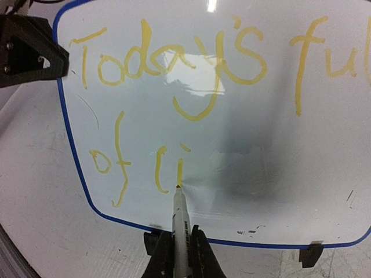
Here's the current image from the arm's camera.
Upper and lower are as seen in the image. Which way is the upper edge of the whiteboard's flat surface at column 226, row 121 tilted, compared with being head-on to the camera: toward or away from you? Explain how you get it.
Normal (right, down, forward): (-0.24, 0.40, -0.88)
Result: Toward me.

